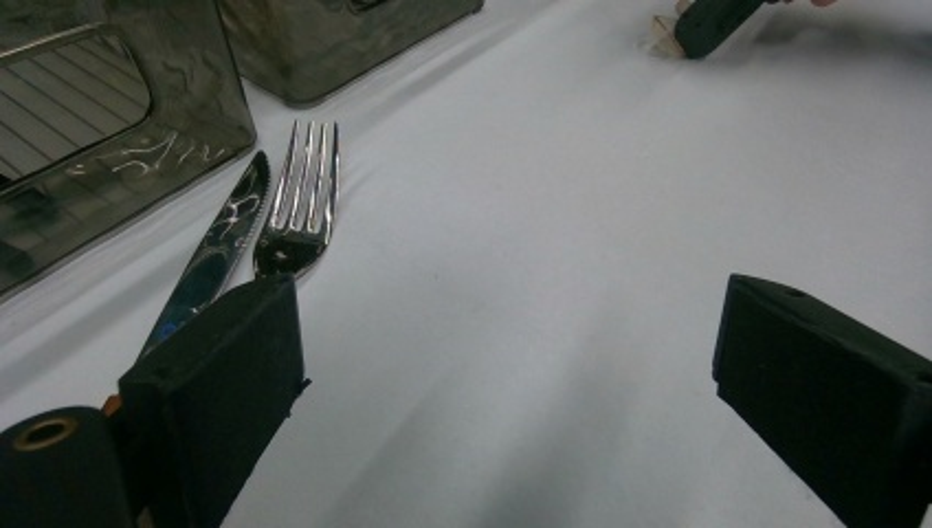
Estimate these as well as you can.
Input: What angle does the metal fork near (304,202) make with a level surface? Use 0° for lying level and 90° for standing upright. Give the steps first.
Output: Ends: upper (326,120); lower (283,283)
Axis, lower to upper (right, down, forward): (-0.02, -0.78, 0.62)
Up: (0.09, -0.61, -0.79)
Result: 1 degree.
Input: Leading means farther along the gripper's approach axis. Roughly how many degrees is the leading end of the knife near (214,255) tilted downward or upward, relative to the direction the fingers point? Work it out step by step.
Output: Ends: upper (274,159); lower (149,361)
Axis, lower to upper (right, down, forward): (0.13, -0.76, 0.64)
Fingers: (0.00, -0.30, 0.95)
Result: Up by 32 degrees.
